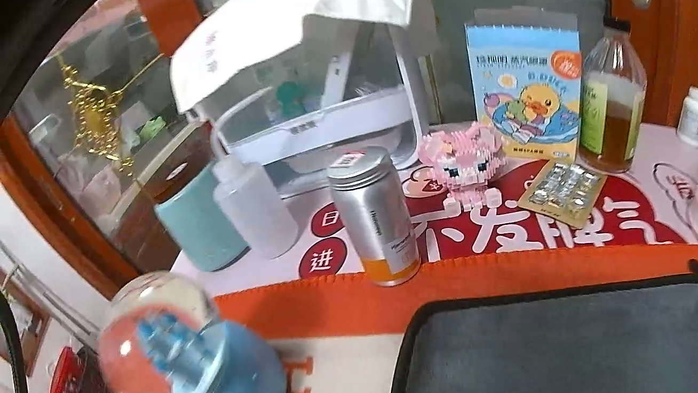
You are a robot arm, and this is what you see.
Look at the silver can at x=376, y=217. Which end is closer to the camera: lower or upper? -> the upper end
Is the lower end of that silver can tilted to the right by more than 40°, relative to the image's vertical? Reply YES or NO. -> NO
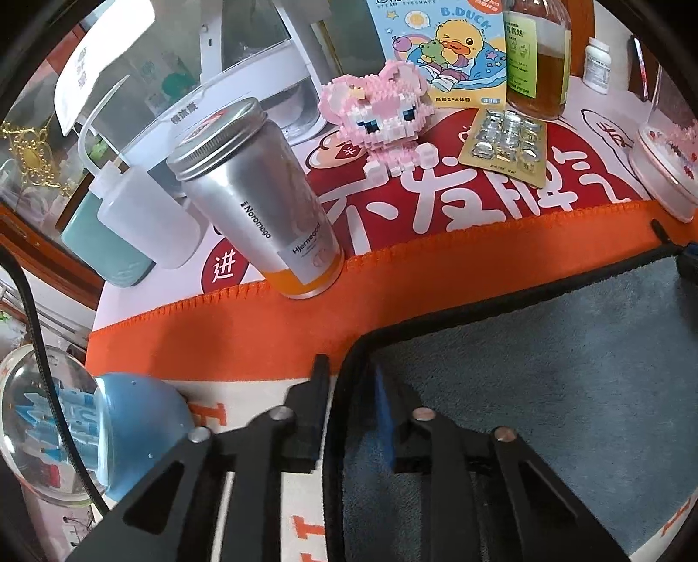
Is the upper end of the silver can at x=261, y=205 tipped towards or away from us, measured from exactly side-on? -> towards us
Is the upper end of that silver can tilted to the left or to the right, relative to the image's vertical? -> to the left
